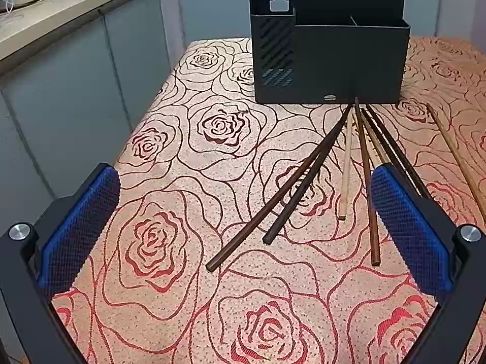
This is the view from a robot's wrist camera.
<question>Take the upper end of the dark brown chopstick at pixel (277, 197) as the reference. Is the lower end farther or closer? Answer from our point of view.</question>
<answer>Closer</answer>
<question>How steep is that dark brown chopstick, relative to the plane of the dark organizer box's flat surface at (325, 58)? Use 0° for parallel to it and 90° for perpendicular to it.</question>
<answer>60 degrees</answer>
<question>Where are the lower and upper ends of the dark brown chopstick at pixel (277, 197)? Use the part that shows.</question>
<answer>(207, 270) and (342, 119)</answer>
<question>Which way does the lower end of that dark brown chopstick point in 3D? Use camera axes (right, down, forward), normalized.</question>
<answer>x=-0.62, y=0.59, z=-0.52</answer>
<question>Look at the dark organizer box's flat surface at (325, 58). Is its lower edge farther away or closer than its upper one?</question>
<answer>Farther away</answer>
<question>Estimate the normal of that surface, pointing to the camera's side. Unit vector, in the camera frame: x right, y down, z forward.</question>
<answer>x=-0.14, y=0.72, z=-0.68</answer>
